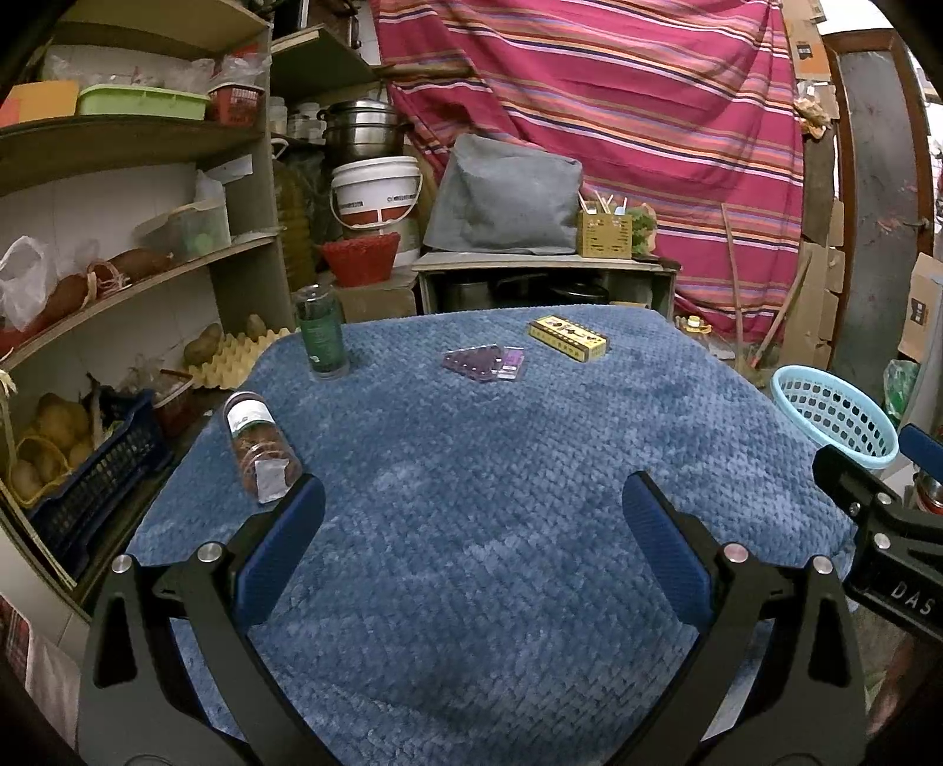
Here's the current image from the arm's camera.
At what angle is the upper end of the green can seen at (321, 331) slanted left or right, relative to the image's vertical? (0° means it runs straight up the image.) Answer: left by 12 deg
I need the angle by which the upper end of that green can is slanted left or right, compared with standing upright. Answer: right by 1 deg
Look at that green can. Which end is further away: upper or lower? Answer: lower
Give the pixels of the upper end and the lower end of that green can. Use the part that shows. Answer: (313, 285) and (331, 377)
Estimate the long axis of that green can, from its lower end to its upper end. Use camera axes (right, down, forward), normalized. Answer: (0.00, -0.82, -0.57)
